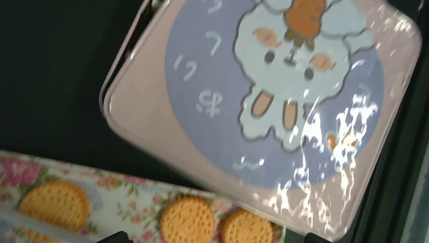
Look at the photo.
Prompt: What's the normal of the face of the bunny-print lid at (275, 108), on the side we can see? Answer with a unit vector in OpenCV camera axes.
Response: (0.13, -0.12, -0.98)

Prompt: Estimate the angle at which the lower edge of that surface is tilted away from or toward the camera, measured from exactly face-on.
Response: 11 deg toward the camera.

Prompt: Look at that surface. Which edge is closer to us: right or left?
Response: The left edge.

